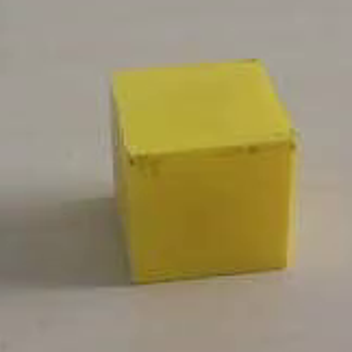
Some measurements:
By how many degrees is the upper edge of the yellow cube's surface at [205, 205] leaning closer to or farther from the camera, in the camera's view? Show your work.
Normal (right, down, forward): (0.15, 0.58, -0.80)
Result: closer to the camera by 38 deg
